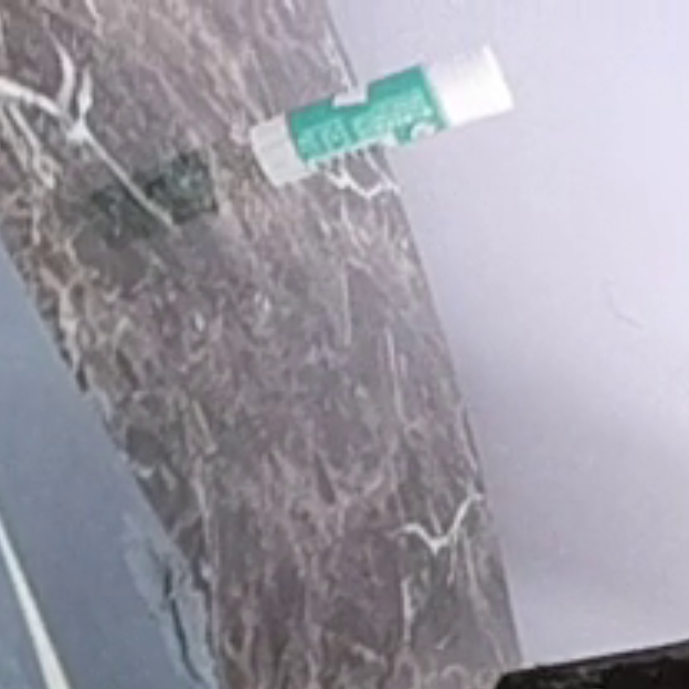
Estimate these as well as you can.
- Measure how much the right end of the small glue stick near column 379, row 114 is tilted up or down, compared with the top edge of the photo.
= Up by 18 degrees.
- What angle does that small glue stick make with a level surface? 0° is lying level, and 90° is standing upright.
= 88 degrees.
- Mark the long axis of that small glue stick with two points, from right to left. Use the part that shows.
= column 503, row 76 and column 257, row 156
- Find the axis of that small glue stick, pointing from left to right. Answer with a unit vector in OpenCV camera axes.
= x=0.93, y=-0.28, z=-0.22
